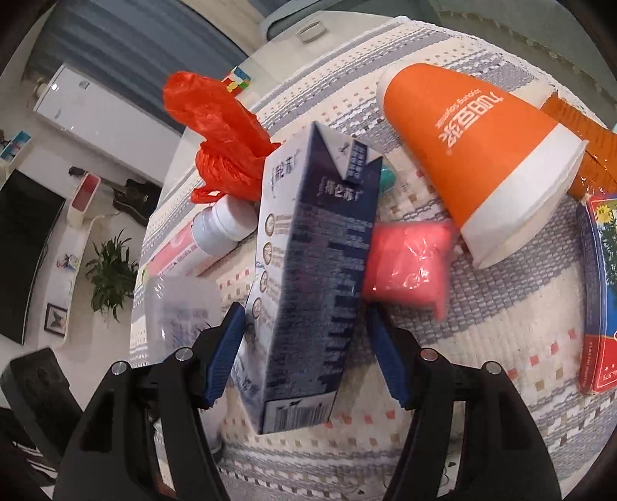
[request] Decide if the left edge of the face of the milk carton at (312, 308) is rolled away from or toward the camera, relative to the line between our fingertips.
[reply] Toward.
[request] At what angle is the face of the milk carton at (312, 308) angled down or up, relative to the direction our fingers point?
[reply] 10° up.
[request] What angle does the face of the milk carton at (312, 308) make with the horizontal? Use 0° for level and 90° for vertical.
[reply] 64°.
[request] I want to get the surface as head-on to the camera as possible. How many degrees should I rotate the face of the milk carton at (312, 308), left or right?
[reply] Turn it 25° left.
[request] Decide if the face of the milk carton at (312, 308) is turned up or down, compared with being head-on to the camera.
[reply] Down.
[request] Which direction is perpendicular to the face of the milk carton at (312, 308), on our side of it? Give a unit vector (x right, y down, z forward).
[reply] [0.39, 0.08, -0.92]
